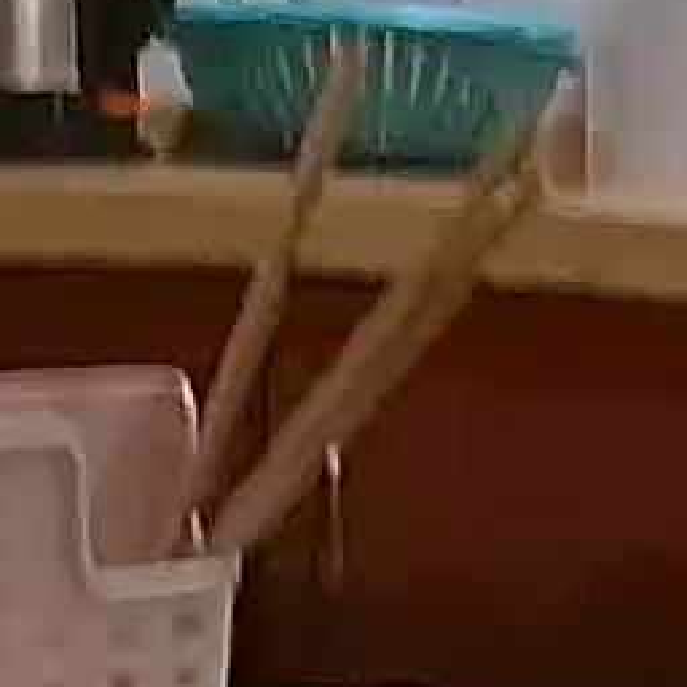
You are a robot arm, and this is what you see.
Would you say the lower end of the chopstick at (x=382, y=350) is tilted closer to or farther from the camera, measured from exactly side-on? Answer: farther
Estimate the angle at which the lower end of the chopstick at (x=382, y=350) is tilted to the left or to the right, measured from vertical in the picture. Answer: 38 degrees left
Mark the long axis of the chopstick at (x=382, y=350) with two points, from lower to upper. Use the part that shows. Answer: (x=216, y=560) and (x=546, y=141)
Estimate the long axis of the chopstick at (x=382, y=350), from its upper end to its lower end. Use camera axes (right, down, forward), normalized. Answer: x=-0.60, y=0.77, z=0.24
